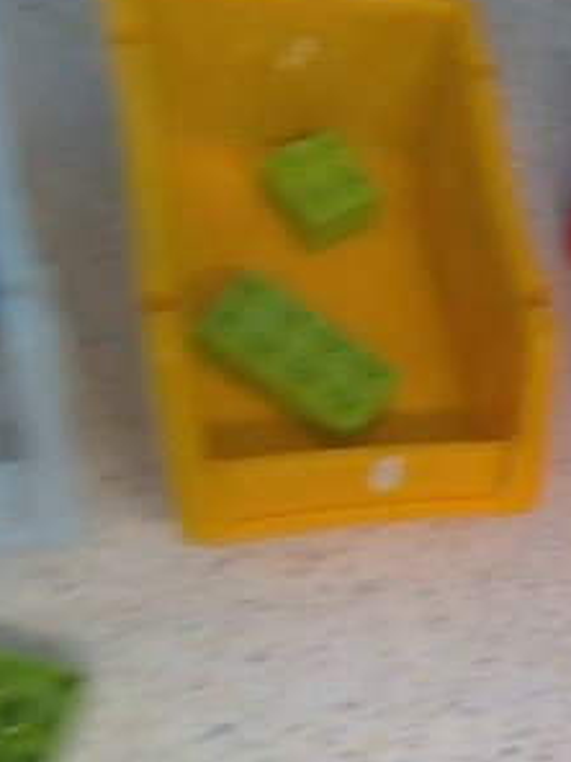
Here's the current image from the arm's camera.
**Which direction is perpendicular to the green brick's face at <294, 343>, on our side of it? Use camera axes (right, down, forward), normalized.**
[0.06, -0.42, -0.90]

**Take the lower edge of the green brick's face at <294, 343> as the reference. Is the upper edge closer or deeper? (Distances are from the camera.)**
deeper

